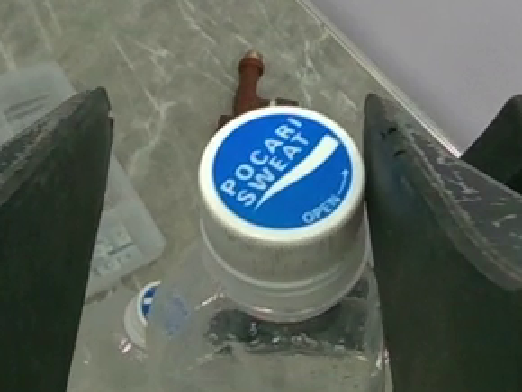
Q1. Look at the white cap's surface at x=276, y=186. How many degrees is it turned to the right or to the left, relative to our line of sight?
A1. left by 3°

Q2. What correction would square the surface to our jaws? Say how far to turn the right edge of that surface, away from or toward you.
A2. turn it away from me by 4°

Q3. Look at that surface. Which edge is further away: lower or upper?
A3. upper

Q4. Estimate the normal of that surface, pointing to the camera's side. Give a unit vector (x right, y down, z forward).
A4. (-0.06, -0.48, -0.88)

